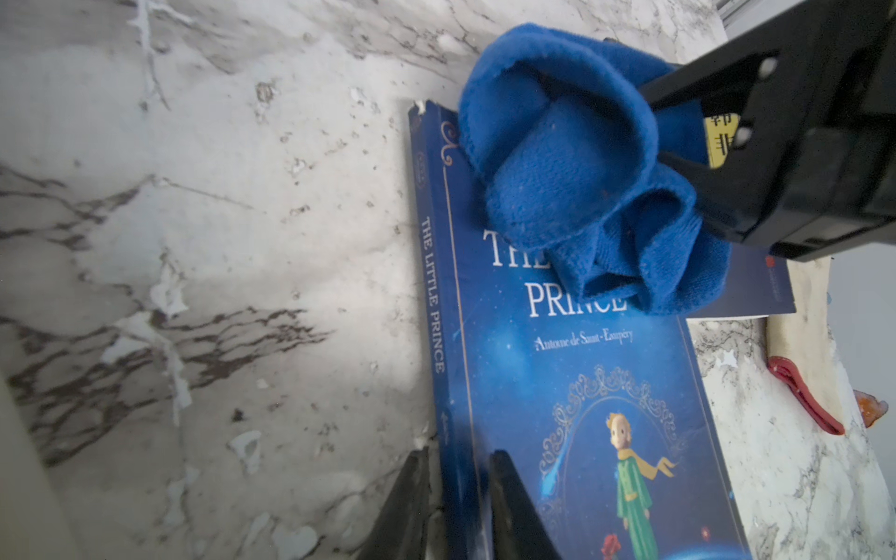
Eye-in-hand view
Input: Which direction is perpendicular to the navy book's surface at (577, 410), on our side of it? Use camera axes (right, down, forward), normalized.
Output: x=0.43, y=-0.23, z=-0.87
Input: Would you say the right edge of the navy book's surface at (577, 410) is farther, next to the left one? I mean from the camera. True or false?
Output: true
